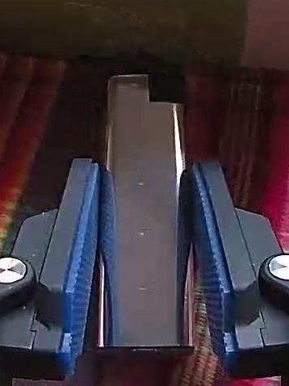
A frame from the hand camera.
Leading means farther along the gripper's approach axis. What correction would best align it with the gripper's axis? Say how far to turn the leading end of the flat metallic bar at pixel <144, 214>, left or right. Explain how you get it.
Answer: Ends: upper <141, 74>; lower <147, 352>
Axis, lower to upper (right, down, forward): (-0.02, -0.92, 0.40)
Fingers: (-0.01, -0.52, 0.85)
Result: turn it right by 1°
